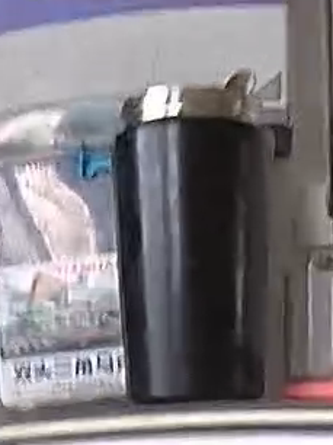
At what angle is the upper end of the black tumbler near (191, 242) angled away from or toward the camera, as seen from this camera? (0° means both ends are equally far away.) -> away by 8 degrees
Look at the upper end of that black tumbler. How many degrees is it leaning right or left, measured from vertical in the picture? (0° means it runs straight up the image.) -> left by 5 degrees
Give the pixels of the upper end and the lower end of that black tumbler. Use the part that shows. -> (178, 84) and (204, 403)
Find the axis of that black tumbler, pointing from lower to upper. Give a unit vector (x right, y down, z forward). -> (-0.09, -0.98, 0.16)
